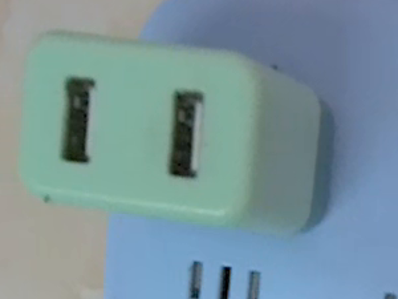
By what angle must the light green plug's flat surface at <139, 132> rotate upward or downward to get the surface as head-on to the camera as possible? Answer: turn it downward by 6 degrees
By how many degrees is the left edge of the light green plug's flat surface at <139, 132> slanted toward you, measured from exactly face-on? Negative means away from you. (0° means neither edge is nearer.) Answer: -26
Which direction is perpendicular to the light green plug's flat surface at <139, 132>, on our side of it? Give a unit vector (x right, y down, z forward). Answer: (-0.39, -0.09, -0.92)
